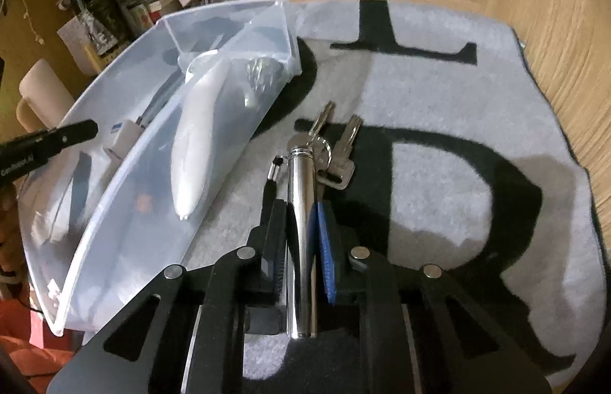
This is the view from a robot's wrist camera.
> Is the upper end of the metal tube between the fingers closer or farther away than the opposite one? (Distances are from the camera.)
farther away
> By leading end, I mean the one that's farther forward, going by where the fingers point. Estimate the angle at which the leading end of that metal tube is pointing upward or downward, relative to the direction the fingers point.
up by 41°
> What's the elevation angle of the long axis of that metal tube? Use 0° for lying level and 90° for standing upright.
1°
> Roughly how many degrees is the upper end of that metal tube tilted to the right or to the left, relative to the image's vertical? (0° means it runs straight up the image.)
0°
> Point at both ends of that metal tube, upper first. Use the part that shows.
(302, 146) and (300, 338)
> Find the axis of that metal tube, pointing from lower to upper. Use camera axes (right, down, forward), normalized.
x=0.00, y=-0.92, z=0.40
